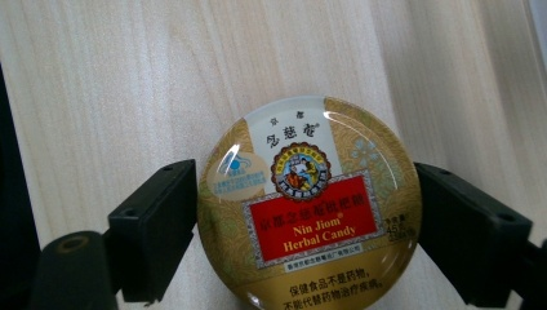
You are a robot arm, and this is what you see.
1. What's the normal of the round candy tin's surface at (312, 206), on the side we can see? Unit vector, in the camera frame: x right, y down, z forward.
x=0.00, y=-0.03, z=-1.00
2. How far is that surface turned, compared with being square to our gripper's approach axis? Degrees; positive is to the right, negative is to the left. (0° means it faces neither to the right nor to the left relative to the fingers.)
0
